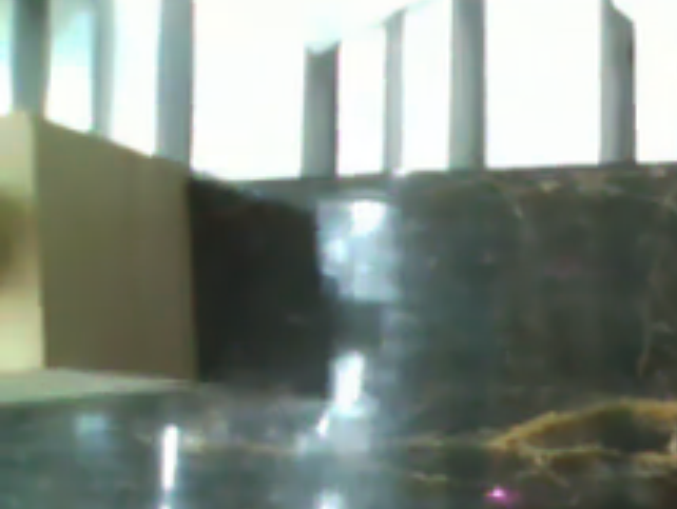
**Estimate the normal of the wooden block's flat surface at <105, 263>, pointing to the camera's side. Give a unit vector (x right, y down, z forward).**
x=0.90, y=-0.09, z=-0.42

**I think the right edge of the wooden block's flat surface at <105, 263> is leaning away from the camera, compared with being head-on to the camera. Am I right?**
yes

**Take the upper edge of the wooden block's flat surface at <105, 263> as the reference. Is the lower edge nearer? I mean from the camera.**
yes

